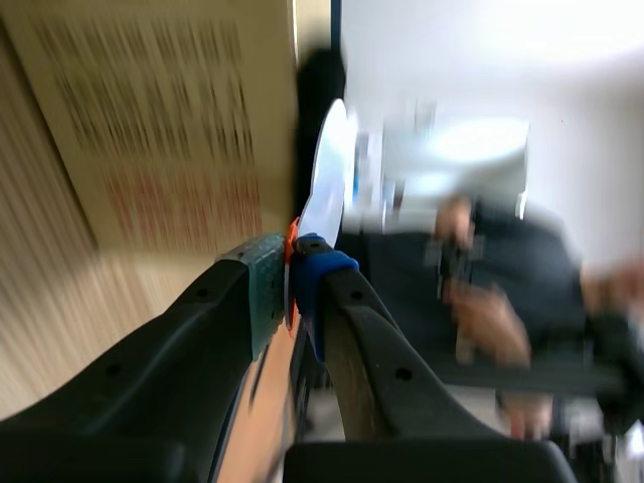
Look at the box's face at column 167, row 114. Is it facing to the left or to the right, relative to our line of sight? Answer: left
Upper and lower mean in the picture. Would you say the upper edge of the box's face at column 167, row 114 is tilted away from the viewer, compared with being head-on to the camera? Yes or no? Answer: no
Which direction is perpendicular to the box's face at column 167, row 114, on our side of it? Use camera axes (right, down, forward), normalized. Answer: x=-0.14, y=0.60, z=-0.79
